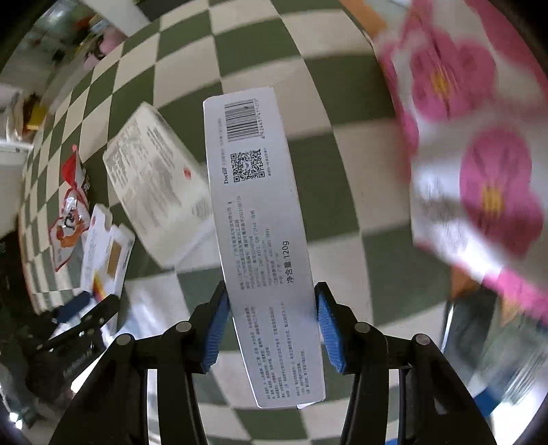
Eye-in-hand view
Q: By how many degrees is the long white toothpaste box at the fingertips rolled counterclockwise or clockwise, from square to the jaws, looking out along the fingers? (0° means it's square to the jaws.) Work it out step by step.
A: Ends: upper (234, 91); lower (295, 408)
Axis, lower to upper (right, down, forward): x=-0.19, y=-0.98, z=0.08
Fingers: x=-0.01, y=-0.21, z=0.98
Result: 11 deg CCW
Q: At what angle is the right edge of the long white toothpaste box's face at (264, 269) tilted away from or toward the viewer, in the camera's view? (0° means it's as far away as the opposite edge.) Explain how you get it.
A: Normal (right, down, forward): x=0.05, y=-0.10, z=-0.99
Result: 0 deg
